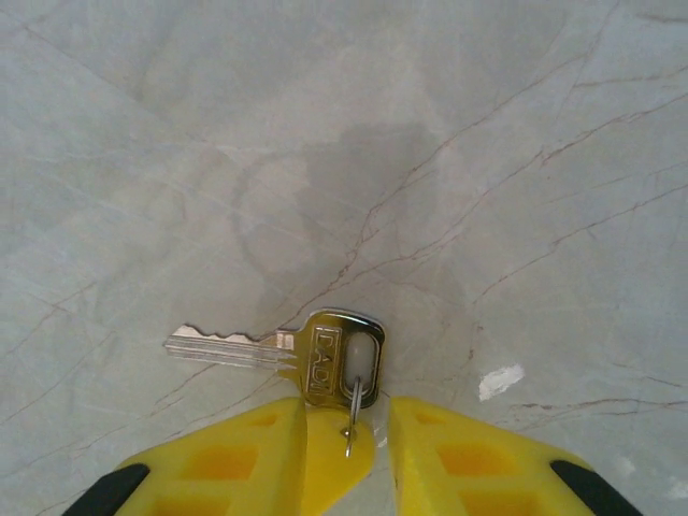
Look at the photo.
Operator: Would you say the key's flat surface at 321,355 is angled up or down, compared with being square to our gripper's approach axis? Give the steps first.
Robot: Normal (right, down, forward): (-0.12, 0.15, -0.98)
Fingers: (-0.01, -0.44, 0.90)
Result: up
